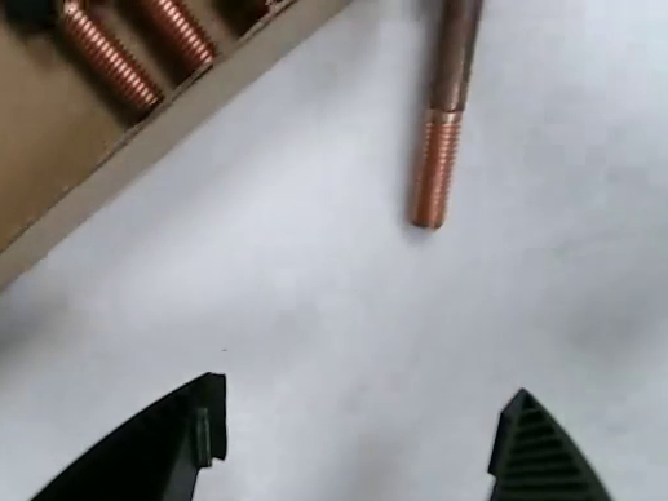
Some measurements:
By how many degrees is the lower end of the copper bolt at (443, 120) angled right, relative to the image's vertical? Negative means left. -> -10
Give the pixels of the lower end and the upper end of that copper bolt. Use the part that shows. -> (425, 227) and (464, 0)
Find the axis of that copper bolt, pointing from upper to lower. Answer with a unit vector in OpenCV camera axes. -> [-0.11, 0.97, 0.20]
